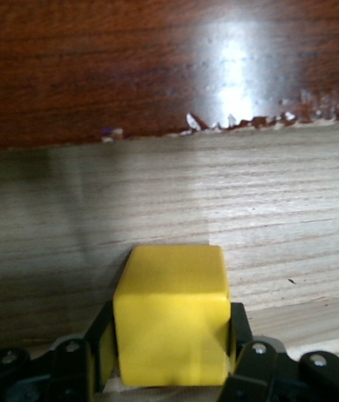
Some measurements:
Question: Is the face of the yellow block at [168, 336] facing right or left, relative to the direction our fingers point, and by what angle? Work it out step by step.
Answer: Normal (right, down, forward): (-0.07, 0.23, -0.97)
Fingers: (0.08, -0.11, 0.99)
Result: 0°.

